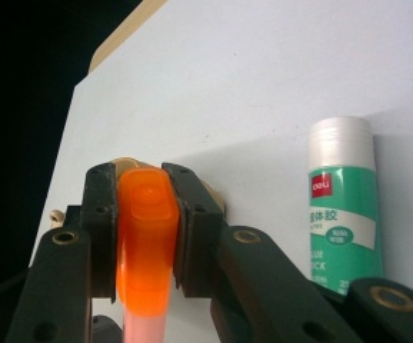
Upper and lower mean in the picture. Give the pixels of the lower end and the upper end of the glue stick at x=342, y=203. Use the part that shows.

x=349, y=294 and x=336, y=117

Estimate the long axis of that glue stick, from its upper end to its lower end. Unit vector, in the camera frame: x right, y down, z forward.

(-0.05, 0.95, -0.30)

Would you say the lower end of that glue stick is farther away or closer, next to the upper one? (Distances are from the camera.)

Closer

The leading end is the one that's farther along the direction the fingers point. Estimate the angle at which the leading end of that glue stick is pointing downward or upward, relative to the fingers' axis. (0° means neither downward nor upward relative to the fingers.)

57° upward

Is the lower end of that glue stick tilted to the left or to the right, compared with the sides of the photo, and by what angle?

4° to the right

